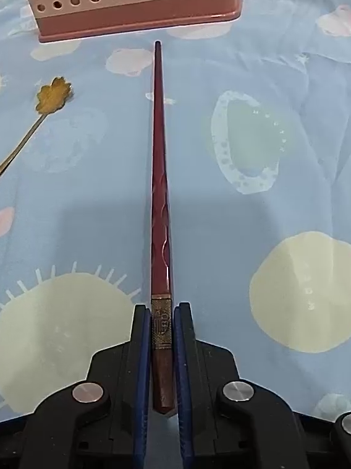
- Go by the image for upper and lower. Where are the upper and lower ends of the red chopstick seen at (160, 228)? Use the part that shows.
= (157, 41) and (164, 414)
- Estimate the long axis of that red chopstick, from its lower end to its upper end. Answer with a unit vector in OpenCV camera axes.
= (-0.04, -0.77, 0.63)
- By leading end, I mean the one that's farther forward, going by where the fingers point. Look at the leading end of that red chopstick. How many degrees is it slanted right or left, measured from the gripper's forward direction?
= left by 1°
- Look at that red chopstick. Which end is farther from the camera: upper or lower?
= upper
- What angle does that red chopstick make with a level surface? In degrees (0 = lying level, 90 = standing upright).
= 4°
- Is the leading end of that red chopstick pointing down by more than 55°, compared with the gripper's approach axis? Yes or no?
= no
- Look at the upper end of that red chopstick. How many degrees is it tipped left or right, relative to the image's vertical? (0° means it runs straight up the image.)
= left by 1°
